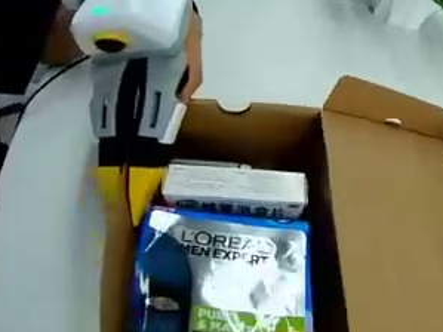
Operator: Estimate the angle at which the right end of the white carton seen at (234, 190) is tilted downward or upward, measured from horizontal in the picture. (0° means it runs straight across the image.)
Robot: Down by 7°.
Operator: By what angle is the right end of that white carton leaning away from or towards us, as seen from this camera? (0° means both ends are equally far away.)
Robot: Towards by 2°.
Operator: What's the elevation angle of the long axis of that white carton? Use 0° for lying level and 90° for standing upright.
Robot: 2°.
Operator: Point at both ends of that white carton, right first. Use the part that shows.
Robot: (308, 200) and (161, 180)
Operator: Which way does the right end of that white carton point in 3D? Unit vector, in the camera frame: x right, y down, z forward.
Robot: [0.99, 0.14, -0.08]
